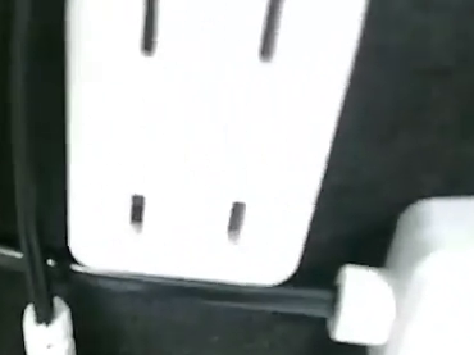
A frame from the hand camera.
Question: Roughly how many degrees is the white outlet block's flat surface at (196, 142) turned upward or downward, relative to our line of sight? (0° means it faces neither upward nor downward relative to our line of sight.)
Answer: 21° down

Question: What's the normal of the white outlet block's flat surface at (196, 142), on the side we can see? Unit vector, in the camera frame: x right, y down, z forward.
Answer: x=0.03, y=0.41, z=-0.91

